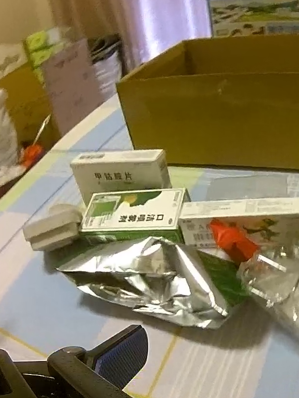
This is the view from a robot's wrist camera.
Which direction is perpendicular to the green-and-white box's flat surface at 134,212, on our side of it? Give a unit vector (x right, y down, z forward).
[-0.31, -0.67, -0.67]
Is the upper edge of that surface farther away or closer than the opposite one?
farther away
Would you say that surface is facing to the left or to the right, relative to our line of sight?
left
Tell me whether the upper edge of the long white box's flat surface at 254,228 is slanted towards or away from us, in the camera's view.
towards
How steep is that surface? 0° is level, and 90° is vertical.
88 deg
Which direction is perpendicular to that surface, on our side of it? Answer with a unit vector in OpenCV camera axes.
[-0.27, 0.56, -0.79]
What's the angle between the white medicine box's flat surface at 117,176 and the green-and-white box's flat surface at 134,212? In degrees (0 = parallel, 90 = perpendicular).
75 deg
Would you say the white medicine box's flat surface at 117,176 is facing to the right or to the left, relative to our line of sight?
left
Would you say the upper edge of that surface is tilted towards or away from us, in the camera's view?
towards
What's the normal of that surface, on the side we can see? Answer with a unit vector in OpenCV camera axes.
[-0.41, 0.54, -0.73]
